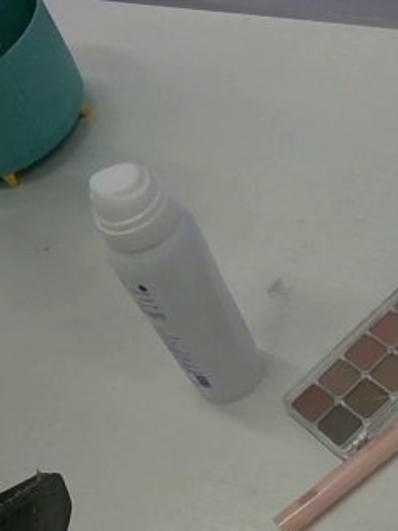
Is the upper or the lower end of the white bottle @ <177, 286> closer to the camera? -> Upper
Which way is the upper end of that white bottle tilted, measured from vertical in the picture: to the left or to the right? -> Left
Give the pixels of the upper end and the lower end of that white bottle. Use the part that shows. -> <107, 166> and <241, 397>
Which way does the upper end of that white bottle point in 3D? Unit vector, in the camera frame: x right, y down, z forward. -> x=-0.35, y=-0.66, z=-0.66
